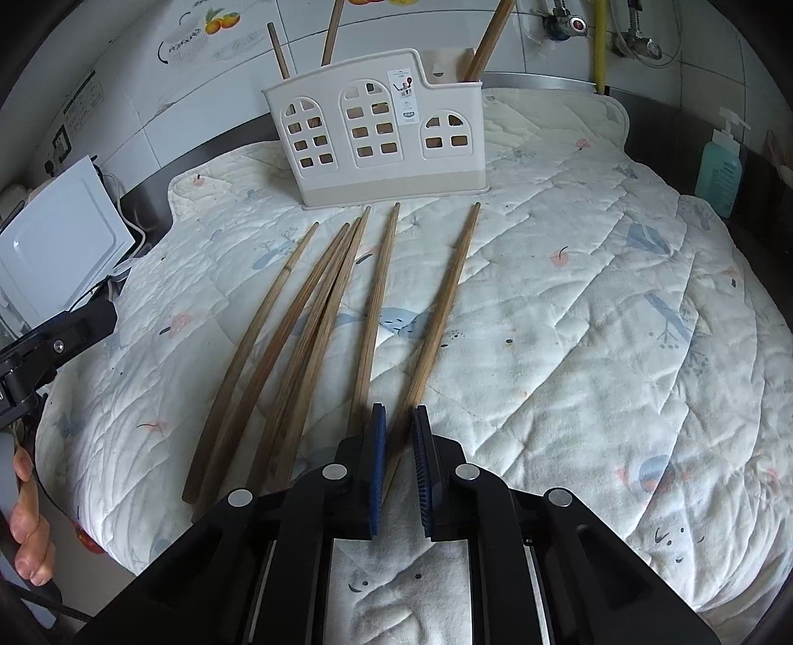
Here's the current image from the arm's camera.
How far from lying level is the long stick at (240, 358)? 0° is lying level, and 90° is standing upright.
0°
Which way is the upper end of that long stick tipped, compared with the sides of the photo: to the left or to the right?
To the right
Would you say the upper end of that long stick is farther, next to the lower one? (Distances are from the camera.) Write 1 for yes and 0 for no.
1
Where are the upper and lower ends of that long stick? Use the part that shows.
(316, 221) and (187, 503)
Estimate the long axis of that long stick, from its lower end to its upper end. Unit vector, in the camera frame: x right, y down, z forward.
x=0.14, y=-0.75, z=0.64
